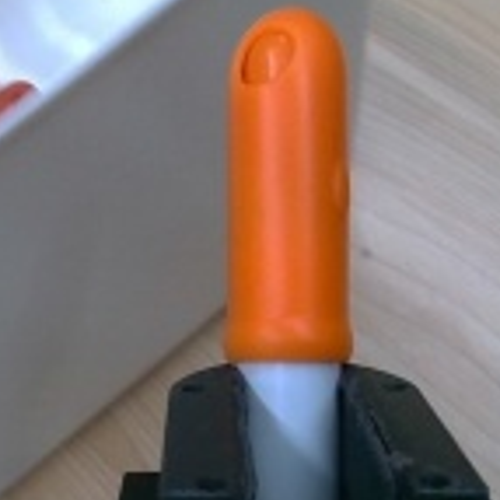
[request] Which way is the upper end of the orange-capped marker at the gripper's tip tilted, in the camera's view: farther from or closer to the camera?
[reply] Farther from the camera.
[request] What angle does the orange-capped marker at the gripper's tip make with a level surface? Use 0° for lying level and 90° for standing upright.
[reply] 20°.
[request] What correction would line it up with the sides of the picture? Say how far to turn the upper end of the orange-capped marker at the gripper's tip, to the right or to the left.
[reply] Turn it to the right by 1°.
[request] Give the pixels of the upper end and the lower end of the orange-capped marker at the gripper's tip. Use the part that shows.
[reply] (291, 8) and (295, 361)
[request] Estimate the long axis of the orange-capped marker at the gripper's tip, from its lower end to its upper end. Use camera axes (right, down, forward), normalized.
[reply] x=-0.01, y=-0.99, z=0.13
